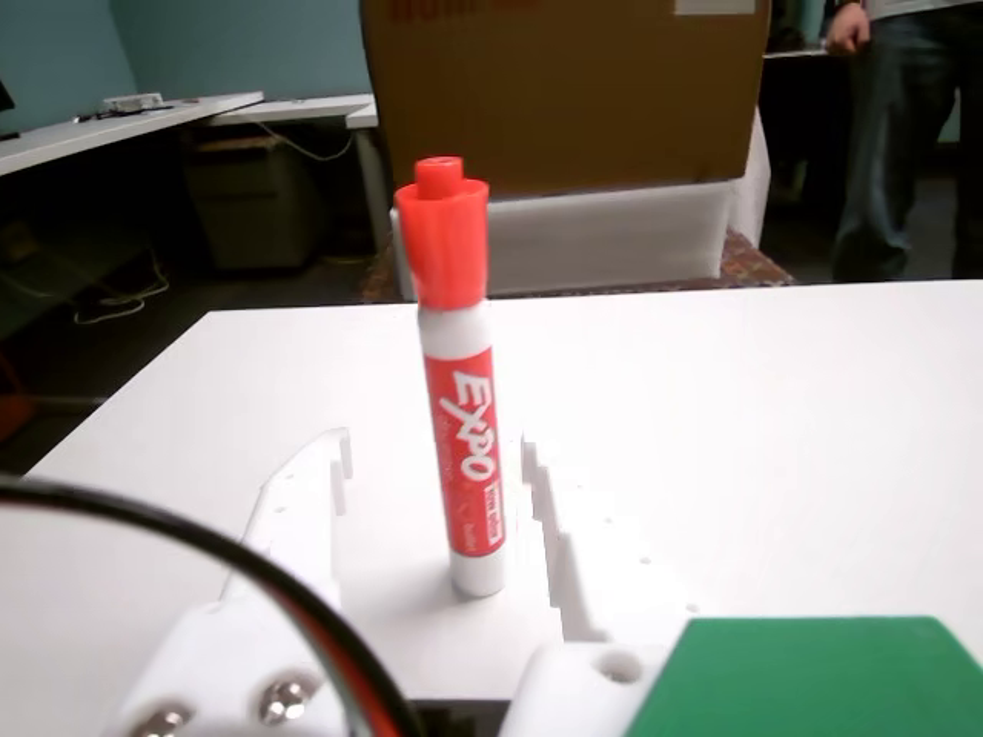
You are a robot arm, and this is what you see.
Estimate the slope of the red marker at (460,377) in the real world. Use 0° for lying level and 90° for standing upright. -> 88°.
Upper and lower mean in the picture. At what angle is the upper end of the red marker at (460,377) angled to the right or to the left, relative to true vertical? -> Right by 2°.
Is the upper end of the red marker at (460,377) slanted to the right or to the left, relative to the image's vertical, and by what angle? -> Left by 5°.
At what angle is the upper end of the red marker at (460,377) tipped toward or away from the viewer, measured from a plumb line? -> Toward by 1°.
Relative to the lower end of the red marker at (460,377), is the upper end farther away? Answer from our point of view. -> No.
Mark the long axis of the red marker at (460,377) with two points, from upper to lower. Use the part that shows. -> (440,158) and (481,595)
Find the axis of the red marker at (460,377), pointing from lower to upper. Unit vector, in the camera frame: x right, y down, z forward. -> [-0.04, -0.83, -0.56]
